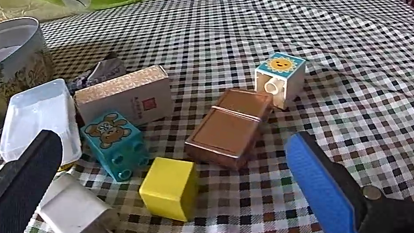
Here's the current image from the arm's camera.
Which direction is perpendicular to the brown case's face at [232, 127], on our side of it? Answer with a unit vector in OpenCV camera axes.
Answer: [-0.12, -0.76, -0.64]
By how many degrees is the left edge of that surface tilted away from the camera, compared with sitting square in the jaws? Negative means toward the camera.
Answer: 11
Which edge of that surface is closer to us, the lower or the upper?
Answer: The lower edge
